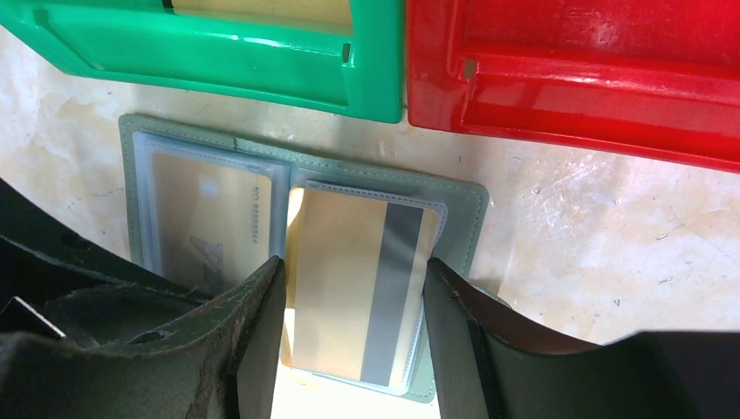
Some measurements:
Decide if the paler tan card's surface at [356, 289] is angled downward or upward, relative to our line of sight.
down
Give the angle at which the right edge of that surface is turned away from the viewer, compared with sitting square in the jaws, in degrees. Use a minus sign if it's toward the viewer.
-8
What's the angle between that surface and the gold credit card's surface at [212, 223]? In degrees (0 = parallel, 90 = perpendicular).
12 deg
